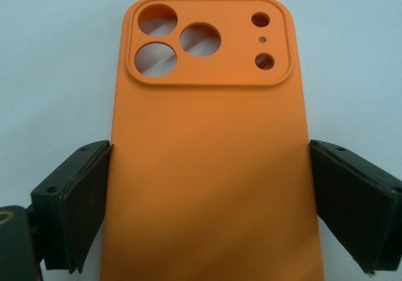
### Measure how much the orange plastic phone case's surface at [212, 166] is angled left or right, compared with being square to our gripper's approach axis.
Left by 1°.

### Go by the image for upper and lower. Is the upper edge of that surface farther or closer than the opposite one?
Farther.

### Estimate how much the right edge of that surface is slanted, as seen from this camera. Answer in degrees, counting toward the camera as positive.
-6

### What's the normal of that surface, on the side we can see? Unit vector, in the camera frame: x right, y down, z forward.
[0.06, -0.25, -0.97]

